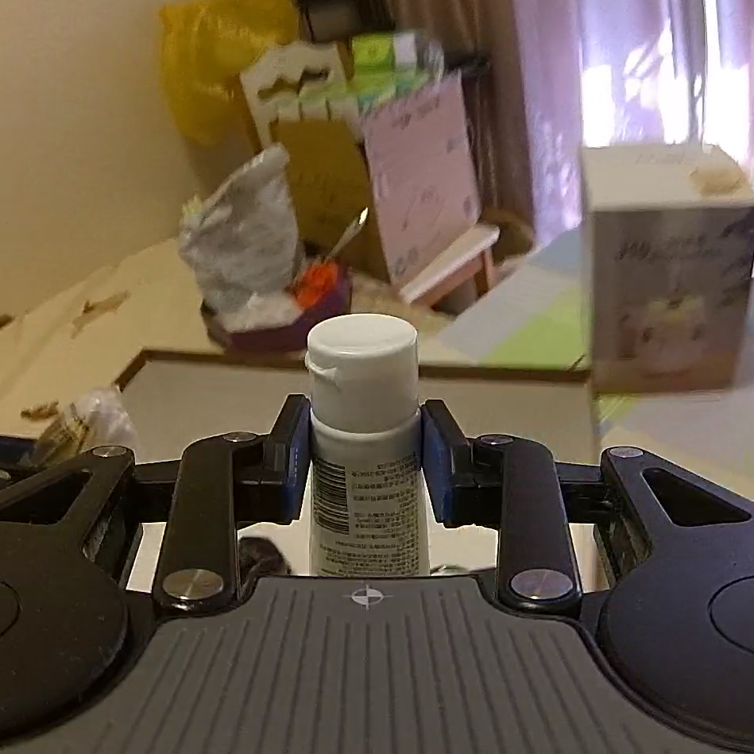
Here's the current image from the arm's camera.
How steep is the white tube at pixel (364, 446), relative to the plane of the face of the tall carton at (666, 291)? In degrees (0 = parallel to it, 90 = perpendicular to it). 24 degrees.
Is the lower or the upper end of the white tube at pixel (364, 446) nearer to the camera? Upper.
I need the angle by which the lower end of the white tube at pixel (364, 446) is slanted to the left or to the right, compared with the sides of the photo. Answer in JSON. {"direction": "right", "degrees": 2}
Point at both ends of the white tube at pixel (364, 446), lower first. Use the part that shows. (370, 578) and (358, 314)
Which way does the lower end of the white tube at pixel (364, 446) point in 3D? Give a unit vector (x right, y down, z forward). (0.03, 0.95, 0.30)
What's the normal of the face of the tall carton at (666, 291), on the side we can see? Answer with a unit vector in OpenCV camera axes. (-0.23, 0.66, -0.71)
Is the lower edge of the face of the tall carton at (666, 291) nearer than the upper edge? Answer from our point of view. No.
